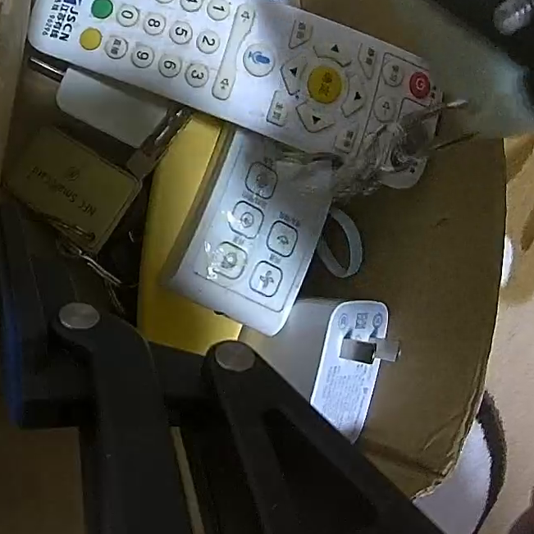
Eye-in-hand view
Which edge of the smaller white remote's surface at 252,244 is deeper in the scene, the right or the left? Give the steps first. Normal (right, down, forward): x=0.49, y=0.08, z=-0.87
Result: the right edge
